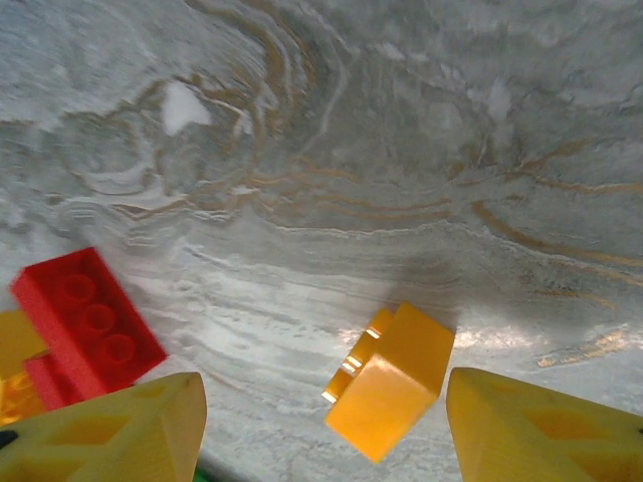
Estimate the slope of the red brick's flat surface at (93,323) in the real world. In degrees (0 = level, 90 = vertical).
88°.
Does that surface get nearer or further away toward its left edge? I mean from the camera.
Nearer.
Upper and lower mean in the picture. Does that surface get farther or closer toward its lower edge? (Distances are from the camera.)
Closer.
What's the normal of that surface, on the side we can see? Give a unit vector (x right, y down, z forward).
[0.73, -0.50, -0.47]
